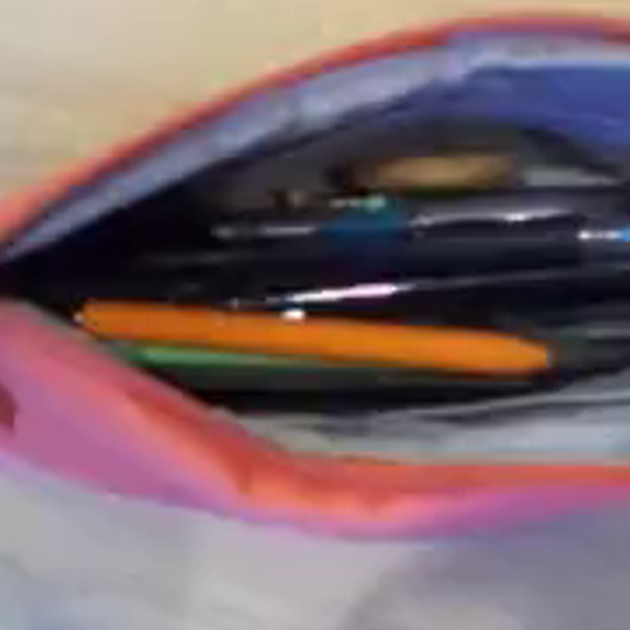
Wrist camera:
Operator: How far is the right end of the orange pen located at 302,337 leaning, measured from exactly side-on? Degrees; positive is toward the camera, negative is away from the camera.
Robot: 4
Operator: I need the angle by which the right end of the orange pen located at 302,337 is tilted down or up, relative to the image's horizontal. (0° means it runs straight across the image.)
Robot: 5° down.
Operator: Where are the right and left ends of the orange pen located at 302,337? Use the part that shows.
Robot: 552,359 and 78,317
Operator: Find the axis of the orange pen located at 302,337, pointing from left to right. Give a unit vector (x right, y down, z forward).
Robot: [0.99, 0.12, -0.07]
